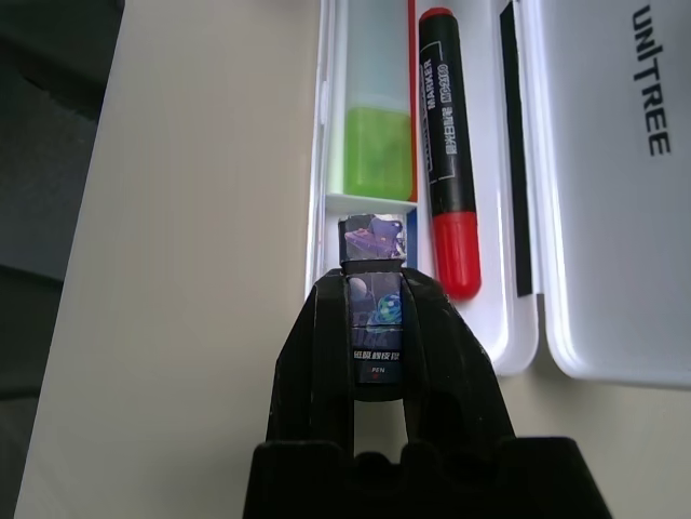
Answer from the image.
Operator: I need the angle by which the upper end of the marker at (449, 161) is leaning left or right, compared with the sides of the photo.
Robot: Left by 5°
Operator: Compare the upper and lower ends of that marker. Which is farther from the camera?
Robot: Upper
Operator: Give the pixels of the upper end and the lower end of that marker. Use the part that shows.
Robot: (434, 8) and (461, 299)
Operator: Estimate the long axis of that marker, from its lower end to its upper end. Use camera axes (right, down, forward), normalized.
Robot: [-0.03, -0.98, 0.20]
